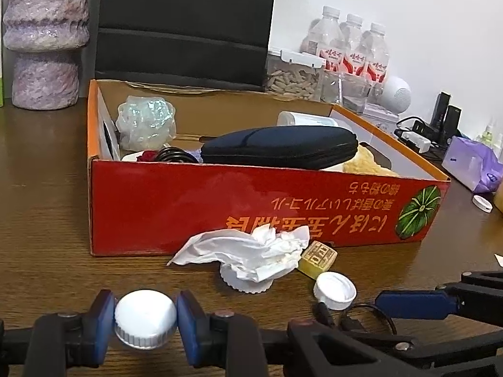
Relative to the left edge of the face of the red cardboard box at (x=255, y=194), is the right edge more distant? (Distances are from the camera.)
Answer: yes
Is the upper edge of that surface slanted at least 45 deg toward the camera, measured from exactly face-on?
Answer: no
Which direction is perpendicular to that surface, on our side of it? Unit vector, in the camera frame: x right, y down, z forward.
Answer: x=0.36, y=0.52, z=-0.77
